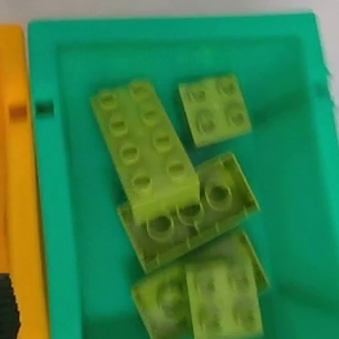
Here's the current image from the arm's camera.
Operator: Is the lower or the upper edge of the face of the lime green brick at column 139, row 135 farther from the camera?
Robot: upper
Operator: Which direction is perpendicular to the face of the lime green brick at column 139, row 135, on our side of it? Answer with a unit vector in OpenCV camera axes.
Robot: x=0.03, y=-0.30, z=-0.95
